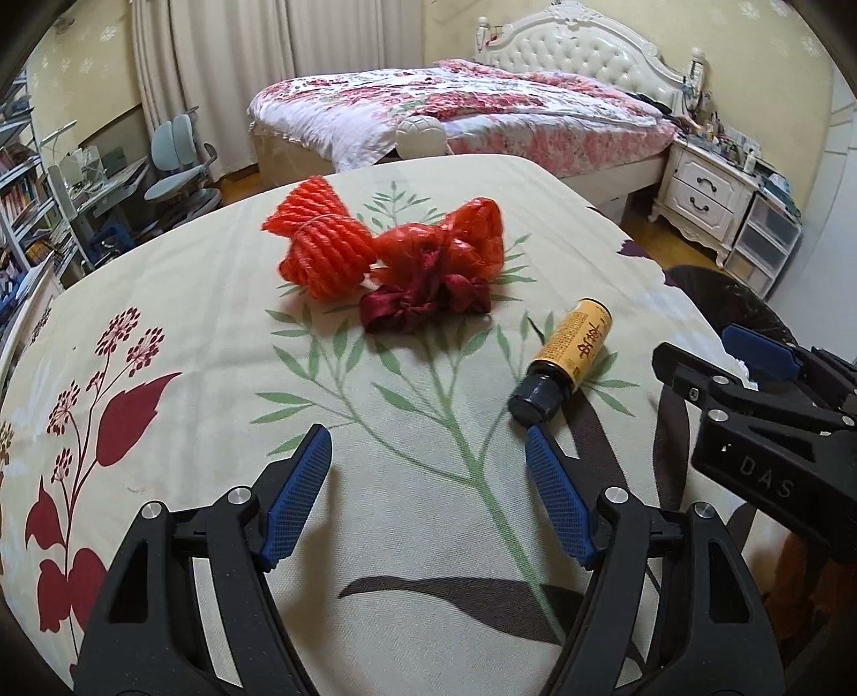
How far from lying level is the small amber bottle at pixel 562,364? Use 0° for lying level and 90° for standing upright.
9 degrees
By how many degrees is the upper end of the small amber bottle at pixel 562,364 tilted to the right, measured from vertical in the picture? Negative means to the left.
32
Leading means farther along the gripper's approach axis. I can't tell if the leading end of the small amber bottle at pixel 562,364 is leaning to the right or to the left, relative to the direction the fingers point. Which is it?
Right
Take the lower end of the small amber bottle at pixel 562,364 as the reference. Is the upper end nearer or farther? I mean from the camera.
Farther
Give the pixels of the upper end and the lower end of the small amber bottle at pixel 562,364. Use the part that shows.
599,301 and 521,425
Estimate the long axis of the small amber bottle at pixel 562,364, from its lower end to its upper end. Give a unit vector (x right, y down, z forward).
x=0.64, y=-0.69, z=0.35
